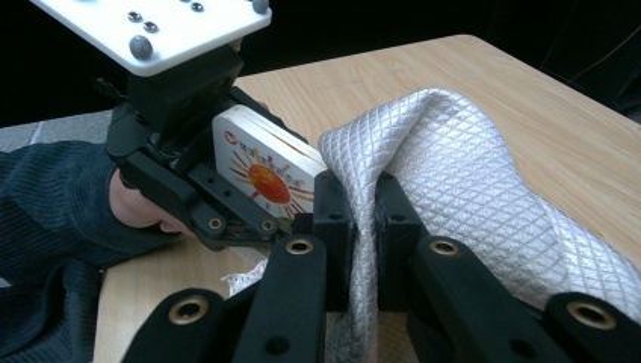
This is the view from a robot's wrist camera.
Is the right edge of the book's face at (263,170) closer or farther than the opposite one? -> Closer
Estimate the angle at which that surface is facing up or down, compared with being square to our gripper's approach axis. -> 23° down
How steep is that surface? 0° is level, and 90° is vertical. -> 85°
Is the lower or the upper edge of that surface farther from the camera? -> The lower edge
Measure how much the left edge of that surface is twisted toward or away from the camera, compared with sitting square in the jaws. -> 30° away from the camera
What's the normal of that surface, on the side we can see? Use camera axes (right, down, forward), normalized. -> x=-0.50, y=0.56, z=-0.66
